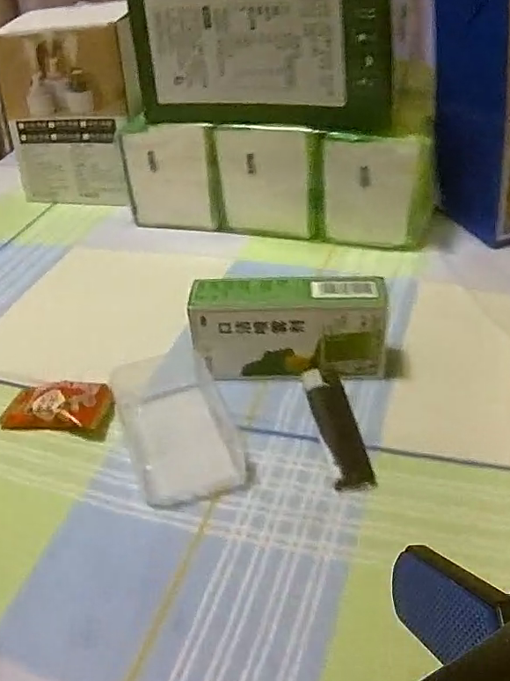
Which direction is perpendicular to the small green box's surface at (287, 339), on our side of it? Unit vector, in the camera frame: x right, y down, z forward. x=-0.06, y=0.57, z=-0.82
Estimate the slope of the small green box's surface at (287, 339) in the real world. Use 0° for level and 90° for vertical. 87 deg
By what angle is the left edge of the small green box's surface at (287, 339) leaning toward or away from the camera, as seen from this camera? 2 deg away
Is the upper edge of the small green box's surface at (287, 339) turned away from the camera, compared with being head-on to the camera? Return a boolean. false
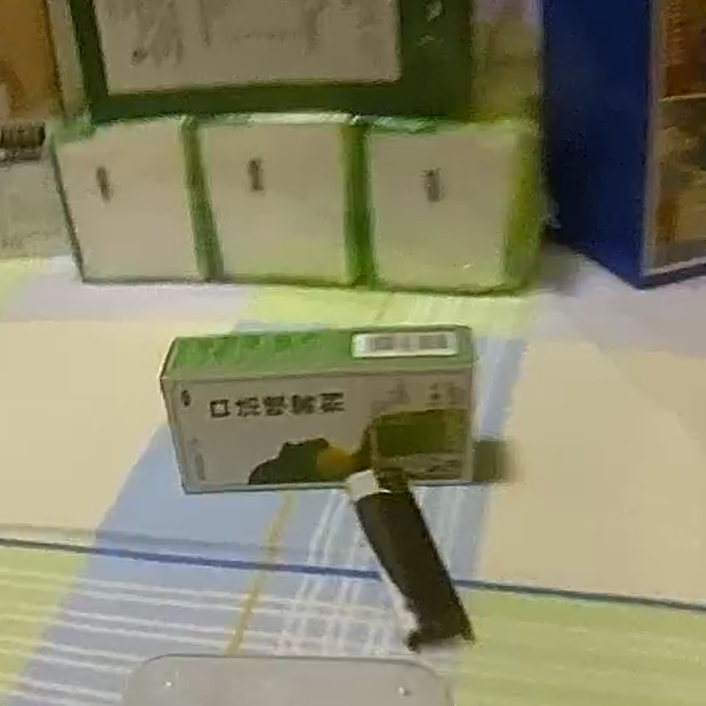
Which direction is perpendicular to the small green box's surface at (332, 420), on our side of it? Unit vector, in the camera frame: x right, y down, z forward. x=0.00, y=0.47, z=-0.88
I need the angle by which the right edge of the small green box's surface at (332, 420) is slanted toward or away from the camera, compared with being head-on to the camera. 1 deg toward
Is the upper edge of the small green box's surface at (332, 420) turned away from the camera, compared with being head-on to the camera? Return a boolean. false
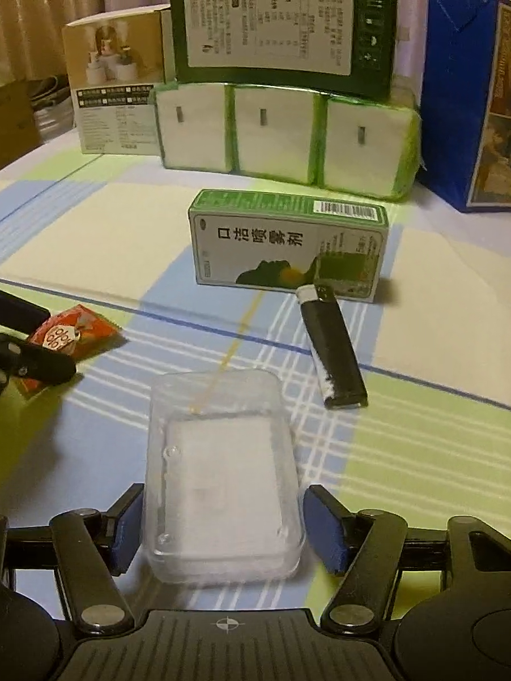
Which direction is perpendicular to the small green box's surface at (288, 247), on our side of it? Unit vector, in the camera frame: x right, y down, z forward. x=-0.14, y=0.67, z=-0.73
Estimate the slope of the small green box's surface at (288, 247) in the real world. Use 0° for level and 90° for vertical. 88 deg
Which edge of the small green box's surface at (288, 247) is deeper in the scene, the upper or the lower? lower
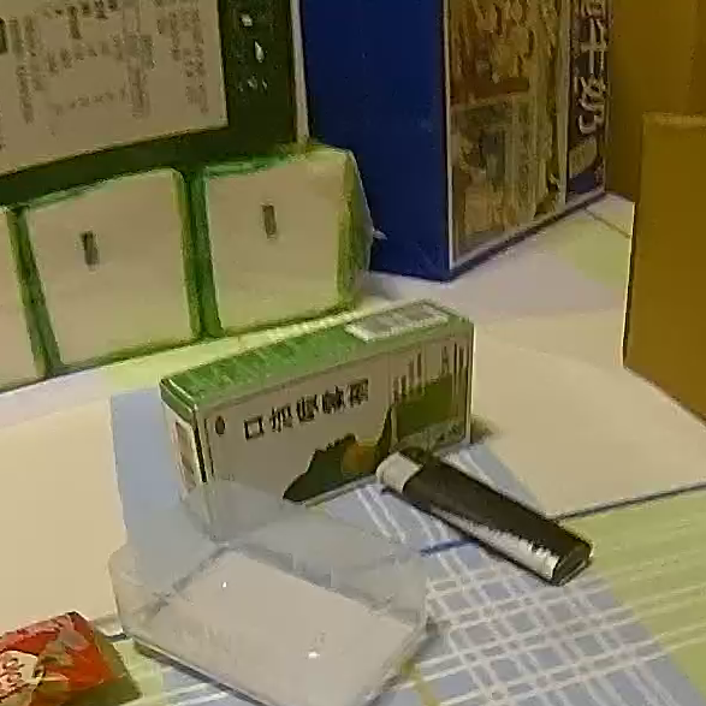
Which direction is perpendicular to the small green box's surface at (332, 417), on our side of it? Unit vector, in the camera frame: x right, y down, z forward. x=0.53, y=0.30, z=-0.79
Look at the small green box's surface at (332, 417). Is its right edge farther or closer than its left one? farther
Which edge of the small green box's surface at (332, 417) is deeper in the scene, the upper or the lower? lower
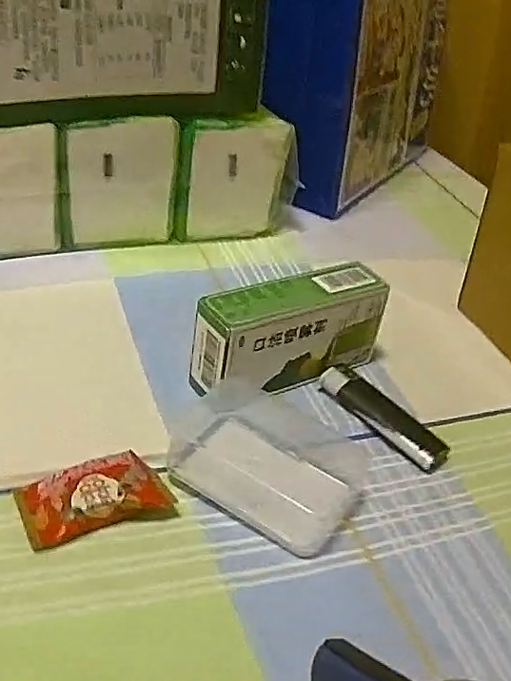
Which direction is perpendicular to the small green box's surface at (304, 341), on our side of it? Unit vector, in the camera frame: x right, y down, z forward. x=0.58, y=0.52, z=-0.63
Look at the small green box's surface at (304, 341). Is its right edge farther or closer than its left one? farther
